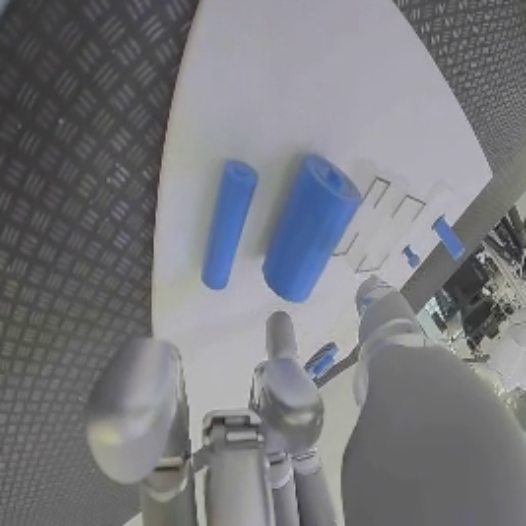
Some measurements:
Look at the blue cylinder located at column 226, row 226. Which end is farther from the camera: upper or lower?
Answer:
Lower
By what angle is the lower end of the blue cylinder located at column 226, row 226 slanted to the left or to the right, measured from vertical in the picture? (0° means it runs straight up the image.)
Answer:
Left by 14 degrees
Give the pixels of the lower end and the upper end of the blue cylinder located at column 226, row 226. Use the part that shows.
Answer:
column 213, row 289 and column 243, row 163
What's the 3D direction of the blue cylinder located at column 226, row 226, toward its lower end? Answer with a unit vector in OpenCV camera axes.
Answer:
x=-0.31, y=0.75, z=0.59
